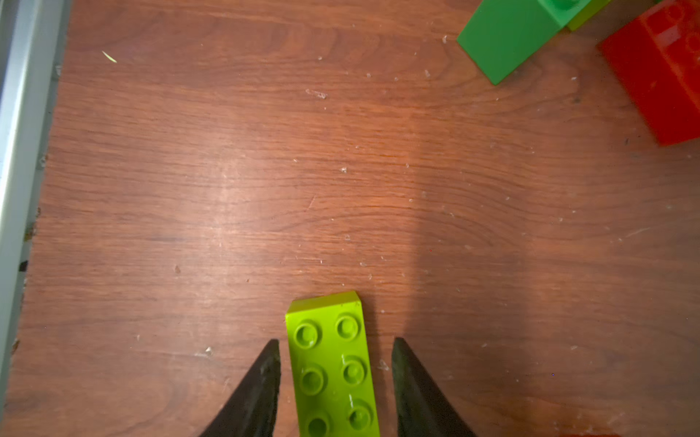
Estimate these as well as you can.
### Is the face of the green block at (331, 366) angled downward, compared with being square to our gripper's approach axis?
No

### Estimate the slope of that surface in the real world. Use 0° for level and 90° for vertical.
4°

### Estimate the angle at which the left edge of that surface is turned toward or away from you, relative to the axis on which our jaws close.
Toward by 4°

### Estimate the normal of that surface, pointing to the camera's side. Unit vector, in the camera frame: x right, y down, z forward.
x=0.12, y=-0.11, z=-0.99

